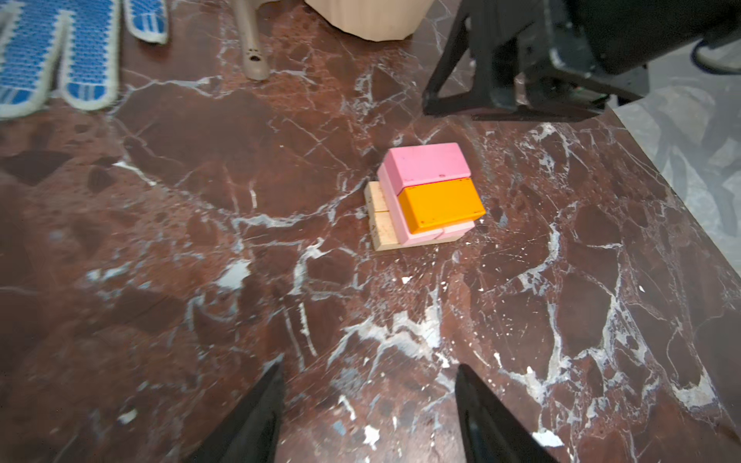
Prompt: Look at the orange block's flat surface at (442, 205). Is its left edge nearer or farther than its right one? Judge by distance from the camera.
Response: nearer

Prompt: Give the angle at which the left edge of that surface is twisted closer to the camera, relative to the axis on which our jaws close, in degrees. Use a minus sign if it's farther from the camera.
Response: 16

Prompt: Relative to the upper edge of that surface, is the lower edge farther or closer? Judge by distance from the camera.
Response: closer

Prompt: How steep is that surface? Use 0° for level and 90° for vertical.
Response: 1°

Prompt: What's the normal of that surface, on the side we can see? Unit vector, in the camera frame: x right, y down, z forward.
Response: [0.30, -0.35, -0.89]

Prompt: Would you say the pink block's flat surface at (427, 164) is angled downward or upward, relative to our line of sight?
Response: up

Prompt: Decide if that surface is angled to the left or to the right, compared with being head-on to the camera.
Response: right

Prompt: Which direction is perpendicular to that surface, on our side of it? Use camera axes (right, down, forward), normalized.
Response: [0.29, -0.38, -0.88]

